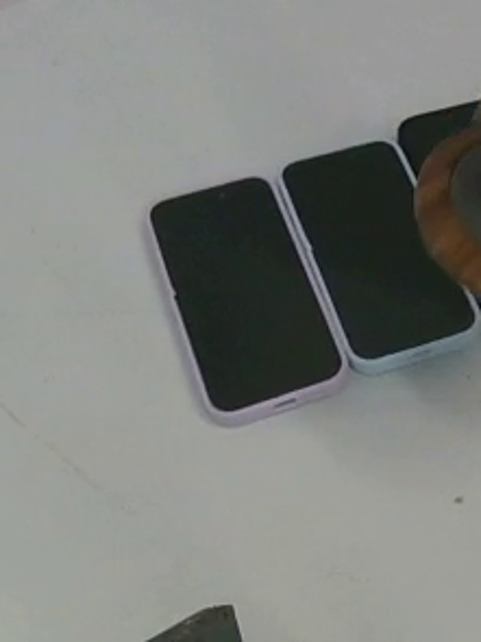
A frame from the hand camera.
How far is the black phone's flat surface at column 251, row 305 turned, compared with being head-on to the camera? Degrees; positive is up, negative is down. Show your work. Normal (right, down, forward): (-0.17, -0.59, -0.79)
Result: 38
